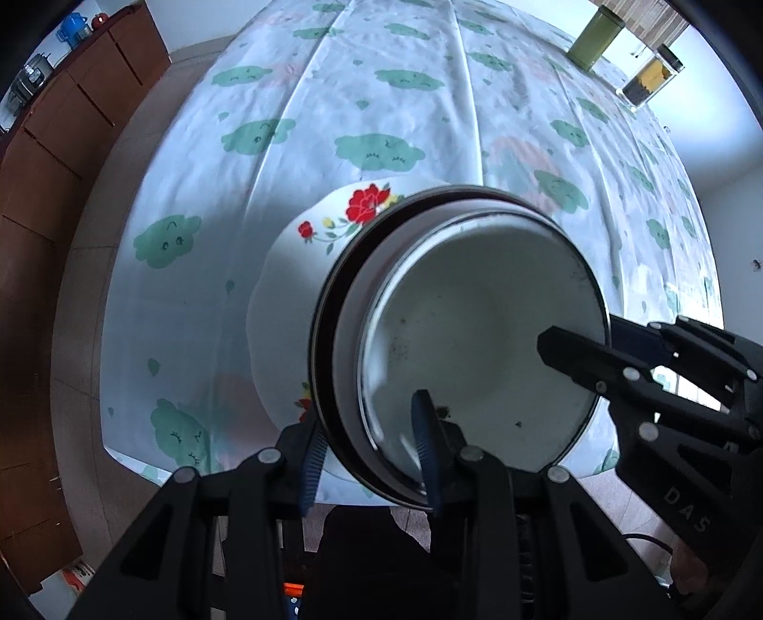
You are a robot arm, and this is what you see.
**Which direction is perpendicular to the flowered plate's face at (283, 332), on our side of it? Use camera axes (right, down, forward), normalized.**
x=0.30, y=-0.16, z=-0.94

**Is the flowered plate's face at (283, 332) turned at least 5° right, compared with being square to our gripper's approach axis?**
yes

